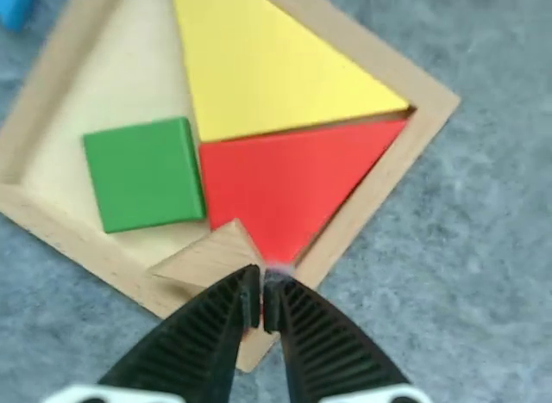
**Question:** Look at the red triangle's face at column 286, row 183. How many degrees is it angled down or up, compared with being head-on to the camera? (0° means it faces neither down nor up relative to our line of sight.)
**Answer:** Down by 6 degrees

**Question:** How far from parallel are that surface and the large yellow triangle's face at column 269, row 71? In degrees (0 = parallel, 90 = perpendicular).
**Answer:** 2 degrees

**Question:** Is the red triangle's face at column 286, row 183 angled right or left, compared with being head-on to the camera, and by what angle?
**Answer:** Left by 3 degrees

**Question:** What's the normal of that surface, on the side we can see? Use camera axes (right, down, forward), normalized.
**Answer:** (-0.07, 0.16, -0.98)

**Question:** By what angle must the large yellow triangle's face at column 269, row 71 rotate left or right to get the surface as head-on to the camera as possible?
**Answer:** Turn it right by 5 degrees

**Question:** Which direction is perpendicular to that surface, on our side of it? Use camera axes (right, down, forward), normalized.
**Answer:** (-0.08, 0.13, -0.99)

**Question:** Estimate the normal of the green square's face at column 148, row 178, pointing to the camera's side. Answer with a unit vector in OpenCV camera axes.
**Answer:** (-0.09, 0.13, -0.99)

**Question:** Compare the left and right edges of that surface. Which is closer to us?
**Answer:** The right edge

